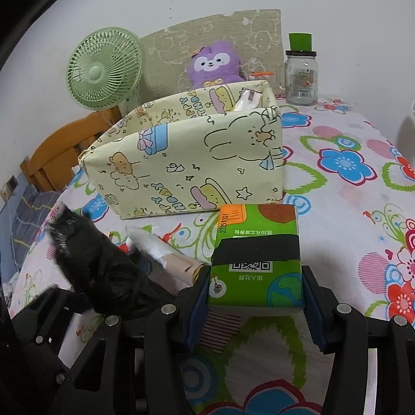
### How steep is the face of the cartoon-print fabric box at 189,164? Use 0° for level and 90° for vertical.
88°

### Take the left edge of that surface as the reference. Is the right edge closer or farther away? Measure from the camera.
closer

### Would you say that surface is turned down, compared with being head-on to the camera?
yes

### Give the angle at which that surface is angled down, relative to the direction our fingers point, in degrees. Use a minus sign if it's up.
36

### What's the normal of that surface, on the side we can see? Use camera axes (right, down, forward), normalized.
[-0.12, 0.73, -0.67]

